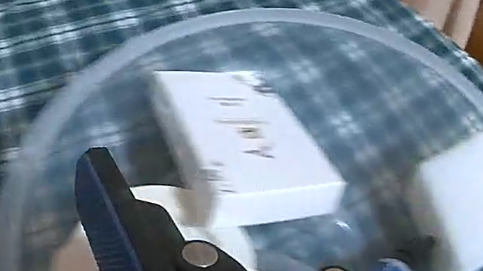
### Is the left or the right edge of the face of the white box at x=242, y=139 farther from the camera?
the right edge

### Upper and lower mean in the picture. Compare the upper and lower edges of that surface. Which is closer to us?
the lower edge

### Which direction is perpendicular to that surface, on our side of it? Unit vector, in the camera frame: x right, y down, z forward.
[0.28, -0.81, -0.52]

